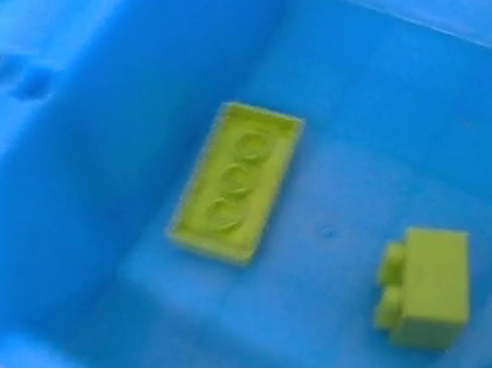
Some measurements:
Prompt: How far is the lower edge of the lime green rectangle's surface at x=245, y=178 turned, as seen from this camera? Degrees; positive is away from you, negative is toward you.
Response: -26

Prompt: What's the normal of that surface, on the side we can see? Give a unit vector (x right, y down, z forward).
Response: [0.02, -0.43, -0.90]

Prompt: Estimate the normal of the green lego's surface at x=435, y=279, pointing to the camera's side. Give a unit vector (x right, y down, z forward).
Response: [-0.02, -0.38, -0.92]

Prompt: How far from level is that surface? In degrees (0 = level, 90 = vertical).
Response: 6 degrees

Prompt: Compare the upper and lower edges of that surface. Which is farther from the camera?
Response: upper

